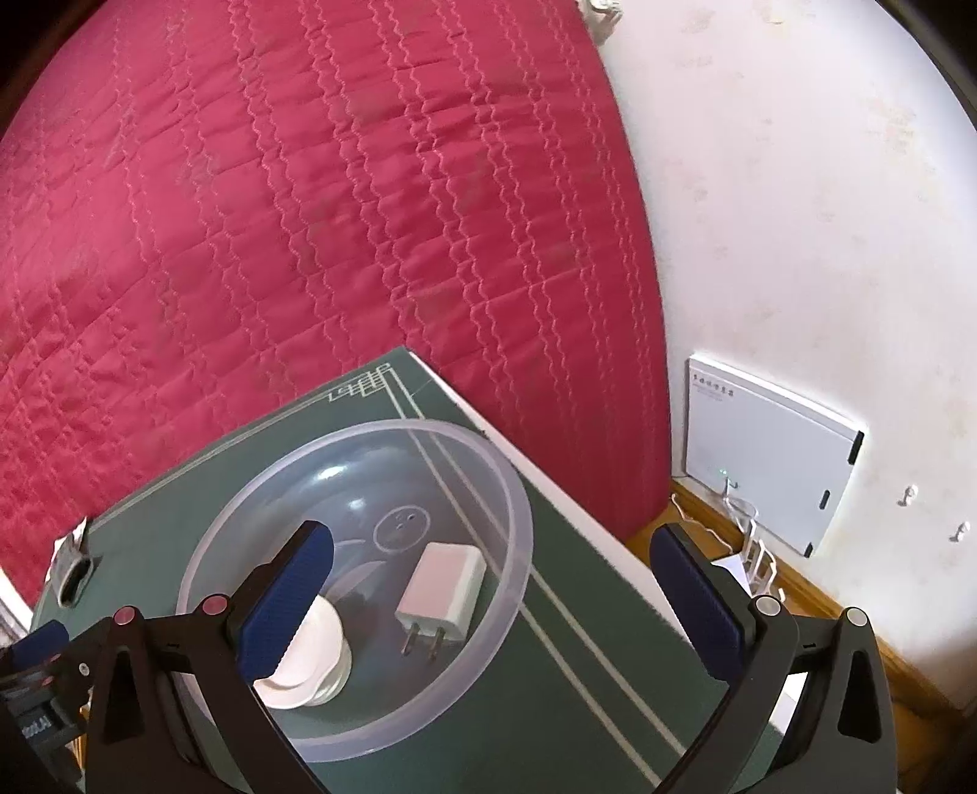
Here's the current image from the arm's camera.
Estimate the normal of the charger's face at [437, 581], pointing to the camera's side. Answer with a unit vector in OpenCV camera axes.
[-0.17, -0.84, -0.51]
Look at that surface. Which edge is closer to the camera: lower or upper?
Lower
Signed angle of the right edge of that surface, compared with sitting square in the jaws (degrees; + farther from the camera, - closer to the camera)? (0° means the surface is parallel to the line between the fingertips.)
-10
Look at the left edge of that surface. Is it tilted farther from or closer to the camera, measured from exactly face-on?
Farther
